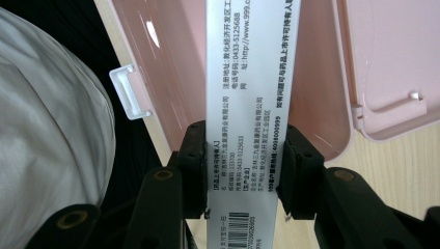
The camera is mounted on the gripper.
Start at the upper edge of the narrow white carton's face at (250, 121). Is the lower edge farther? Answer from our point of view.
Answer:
yep
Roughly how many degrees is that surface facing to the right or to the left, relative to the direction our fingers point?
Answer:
2° to the left
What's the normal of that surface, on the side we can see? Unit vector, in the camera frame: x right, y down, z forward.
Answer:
x=-0.03, y=0.28, z=-0.96
